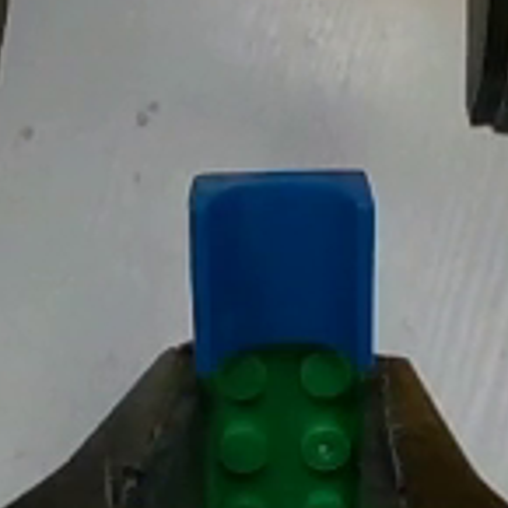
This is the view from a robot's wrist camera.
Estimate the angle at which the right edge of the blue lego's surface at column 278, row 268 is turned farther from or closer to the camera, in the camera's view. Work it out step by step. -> Normal (right, down, forward): (0.05, 0.35, -0.94)
Result: Farther by 4 degrees.
